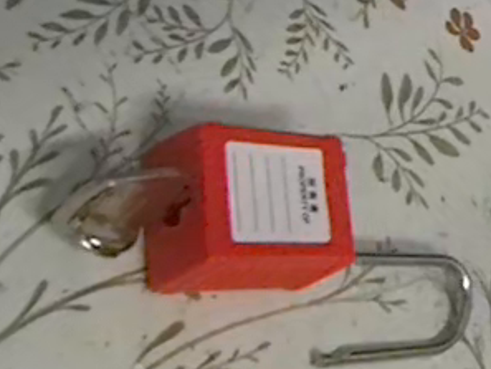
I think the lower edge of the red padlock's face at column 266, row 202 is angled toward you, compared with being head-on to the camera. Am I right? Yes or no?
yes
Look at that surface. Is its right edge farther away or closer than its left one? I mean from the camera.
farther away
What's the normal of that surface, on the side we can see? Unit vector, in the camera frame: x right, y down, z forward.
(0.63, -0.33, -0.71)
